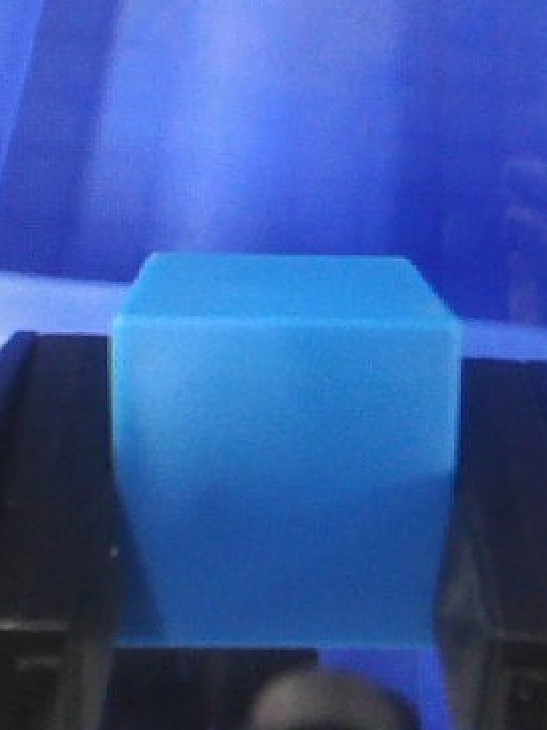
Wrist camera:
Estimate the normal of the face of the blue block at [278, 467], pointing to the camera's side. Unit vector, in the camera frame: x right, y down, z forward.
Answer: (0.01, 0.41, -0.91)
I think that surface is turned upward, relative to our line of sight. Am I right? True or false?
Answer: false
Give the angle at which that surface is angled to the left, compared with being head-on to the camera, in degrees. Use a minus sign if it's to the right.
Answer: -1
